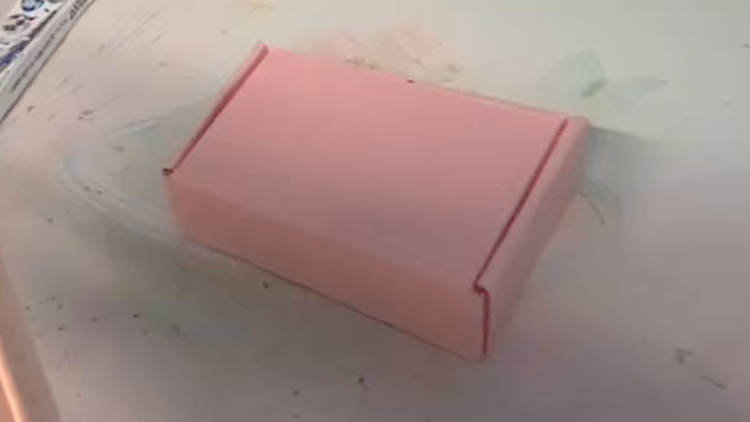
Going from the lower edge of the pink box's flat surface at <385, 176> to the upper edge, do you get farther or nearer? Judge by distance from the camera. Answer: Farther
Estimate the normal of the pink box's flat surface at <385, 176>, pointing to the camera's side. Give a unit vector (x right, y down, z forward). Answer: [-0.06, -0.66, -0.75]
